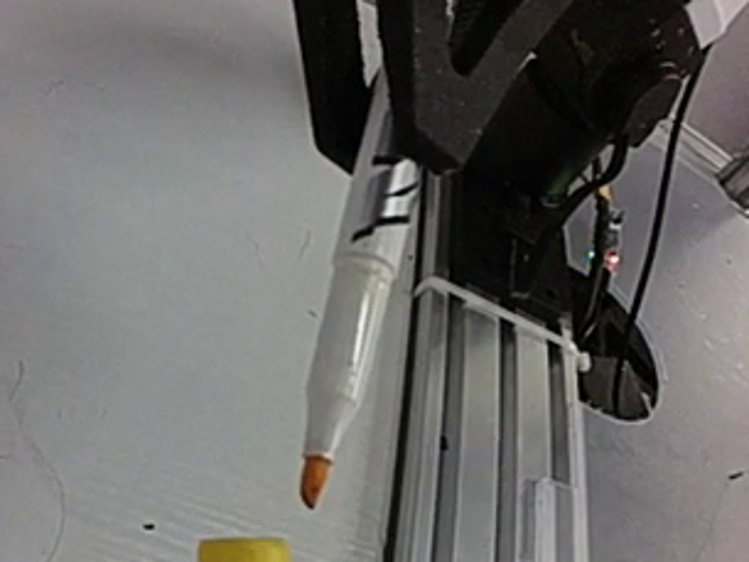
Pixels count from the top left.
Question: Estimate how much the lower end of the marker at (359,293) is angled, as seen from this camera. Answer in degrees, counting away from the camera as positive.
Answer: -21

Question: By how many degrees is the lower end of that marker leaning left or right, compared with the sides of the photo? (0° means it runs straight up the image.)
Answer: left by 12°

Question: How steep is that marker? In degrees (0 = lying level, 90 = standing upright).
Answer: 24°

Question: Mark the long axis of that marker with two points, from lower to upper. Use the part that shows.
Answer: (310,507) and (403,79)

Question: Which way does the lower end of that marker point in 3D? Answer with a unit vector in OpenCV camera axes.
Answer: (-0.19, 0.92, -0.35)

